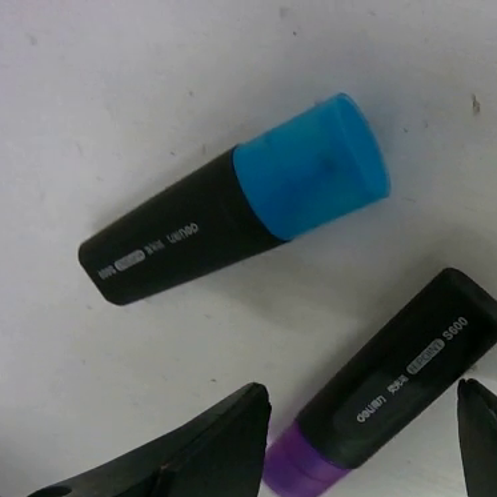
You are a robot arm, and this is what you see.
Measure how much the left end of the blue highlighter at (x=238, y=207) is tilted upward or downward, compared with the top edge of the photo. 26° downward.
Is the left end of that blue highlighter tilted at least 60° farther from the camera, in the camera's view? No.
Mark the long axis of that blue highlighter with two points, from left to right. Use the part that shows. (x=91, y=280) and (x=375, y=139)
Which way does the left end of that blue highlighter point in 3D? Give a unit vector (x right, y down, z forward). (-0.71, 0.33, 0.62)
